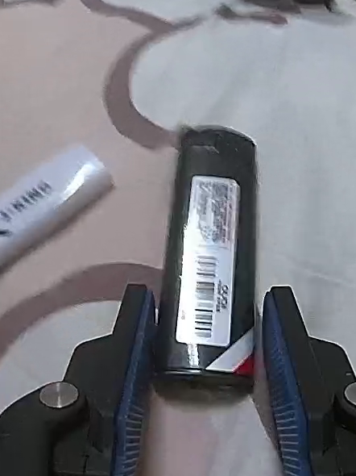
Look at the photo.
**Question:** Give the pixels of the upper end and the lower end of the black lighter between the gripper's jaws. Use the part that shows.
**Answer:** <220, 127> and <202, 385>

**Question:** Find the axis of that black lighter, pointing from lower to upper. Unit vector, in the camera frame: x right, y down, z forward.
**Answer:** x=0.10, y=-0.84, z=0.53

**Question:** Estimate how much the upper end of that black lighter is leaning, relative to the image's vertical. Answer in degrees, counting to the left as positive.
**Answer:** -4

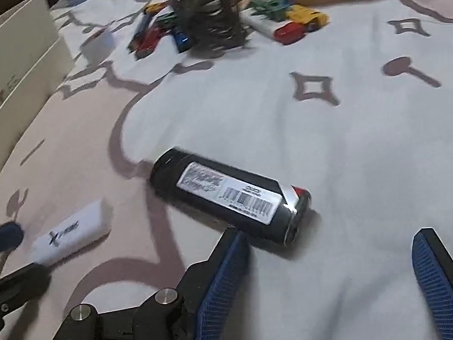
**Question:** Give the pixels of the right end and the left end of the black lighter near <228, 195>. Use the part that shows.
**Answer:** <304, 222> and <153, 165>

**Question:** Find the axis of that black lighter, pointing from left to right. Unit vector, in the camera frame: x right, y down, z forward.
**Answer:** x=0.78, y=0.25, z=-0.57

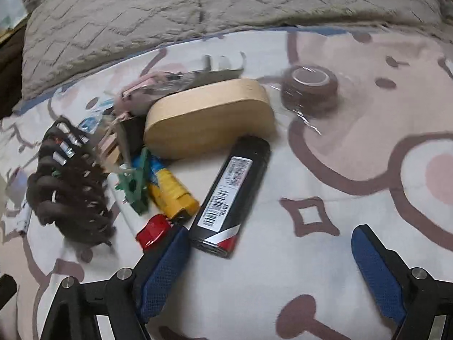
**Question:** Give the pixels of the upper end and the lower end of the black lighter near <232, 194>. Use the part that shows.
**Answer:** <259, 137> and <206, 252>

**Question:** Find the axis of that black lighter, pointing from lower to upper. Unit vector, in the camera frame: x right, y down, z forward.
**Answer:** x=0.40, y=-0.74, z=0.54

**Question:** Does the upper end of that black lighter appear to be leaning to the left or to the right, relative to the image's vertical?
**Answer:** to the right

